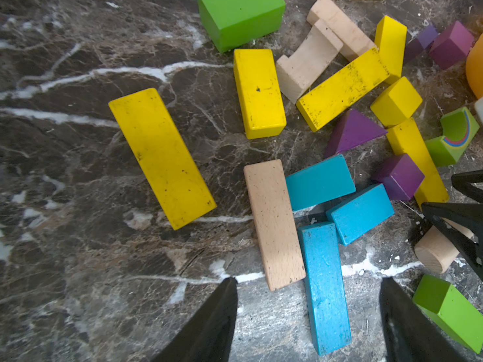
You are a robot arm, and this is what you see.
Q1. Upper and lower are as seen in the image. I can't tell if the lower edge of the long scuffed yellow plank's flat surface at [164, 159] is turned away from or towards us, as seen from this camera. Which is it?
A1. Towards.

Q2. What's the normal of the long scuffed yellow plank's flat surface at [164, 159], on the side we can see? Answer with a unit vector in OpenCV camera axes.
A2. [0.04, -0.08, -1.00]

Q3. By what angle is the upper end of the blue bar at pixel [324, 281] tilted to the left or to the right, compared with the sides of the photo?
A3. Left by 7 degrees.

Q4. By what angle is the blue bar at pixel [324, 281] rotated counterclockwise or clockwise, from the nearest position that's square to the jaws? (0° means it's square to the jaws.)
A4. CCW by 9 degrees.

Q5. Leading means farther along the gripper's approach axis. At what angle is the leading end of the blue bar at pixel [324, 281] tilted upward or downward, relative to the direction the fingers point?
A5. Up by 59 degrees.

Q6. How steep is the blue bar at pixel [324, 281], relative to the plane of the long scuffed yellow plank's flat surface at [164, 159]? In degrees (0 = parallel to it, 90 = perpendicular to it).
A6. 2 degrees.

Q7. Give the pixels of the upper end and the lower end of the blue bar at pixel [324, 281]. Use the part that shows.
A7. [317, 223] and [333, 354]

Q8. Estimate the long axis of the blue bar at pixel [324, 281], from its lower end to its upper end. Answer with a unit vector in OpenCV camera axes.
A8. [-0.12, -0.99, 0.04]

